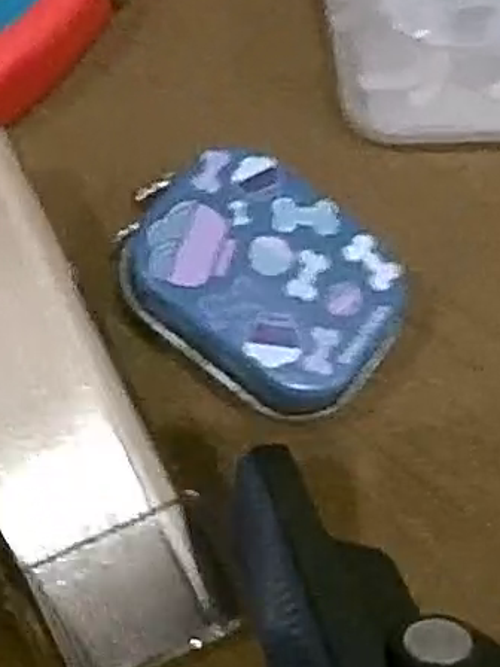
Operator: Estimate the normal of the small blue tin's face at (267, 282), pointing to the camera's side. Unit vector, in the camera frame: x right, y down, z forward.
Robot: [0.07, -0.15, -0.99]
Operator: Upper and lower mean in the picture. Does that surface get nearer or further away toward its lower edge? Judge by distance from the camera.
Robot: Nearer.
